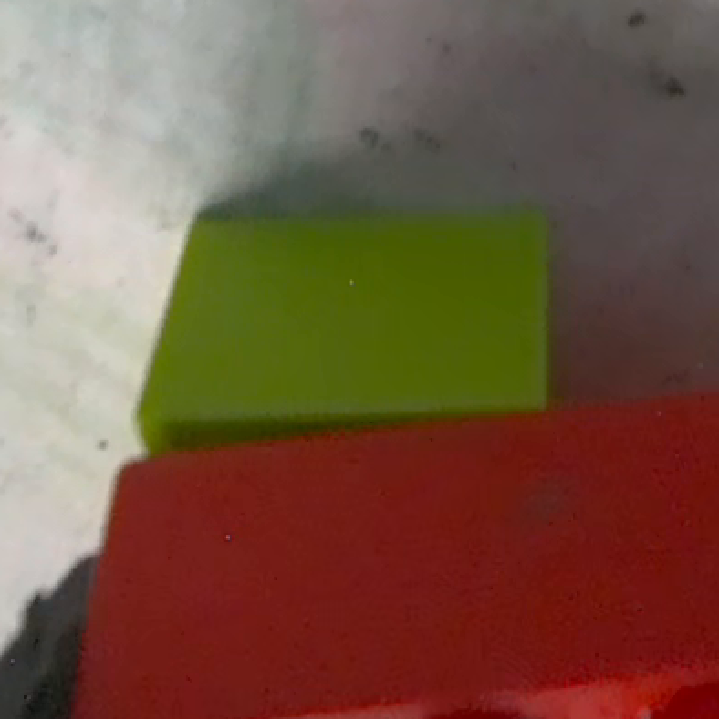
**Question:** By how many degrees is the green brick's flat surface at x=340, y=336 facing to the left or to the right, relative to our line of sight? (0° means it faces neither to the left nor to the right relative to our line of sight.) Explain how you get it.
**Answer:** Normal (right, down, forward): (-0.06, -0.65, -0.76)
Result: 6 degrees to the left

